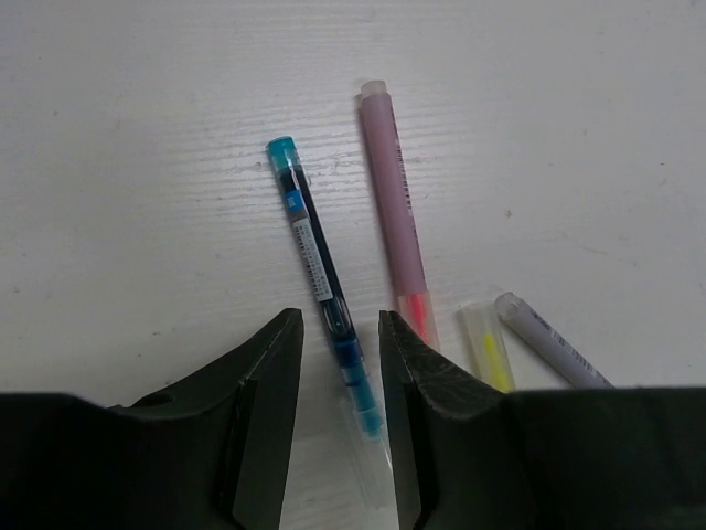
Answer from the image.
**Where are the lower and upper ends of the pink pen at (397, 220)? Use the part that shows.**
(422, 352) and (371, 81)

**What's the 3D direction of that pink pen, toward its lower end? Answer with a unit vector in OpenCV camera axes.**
(0.19, 0.98, 0.03)

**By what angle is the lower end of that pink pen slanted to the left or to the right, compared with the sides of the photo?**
to the right by 11 degrees

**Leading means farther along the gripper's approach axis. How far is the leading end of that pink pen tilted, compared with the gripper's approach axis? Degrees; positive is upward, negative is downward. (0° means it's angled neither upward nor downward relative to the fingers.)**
42

